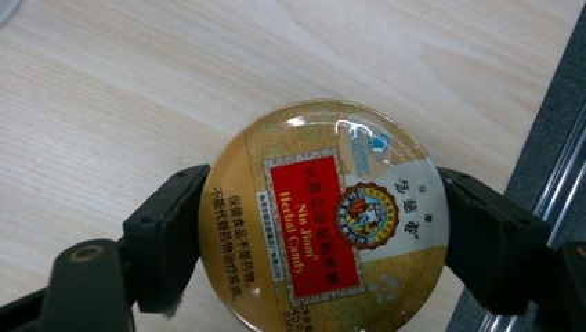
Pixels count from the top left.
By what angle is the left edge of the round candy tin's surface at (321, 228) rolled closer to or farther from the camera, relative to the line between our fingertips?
Closer by 2°.
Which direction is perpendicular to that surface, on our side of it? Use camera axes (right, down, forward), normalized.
(0.05, -0.06, -1.00)
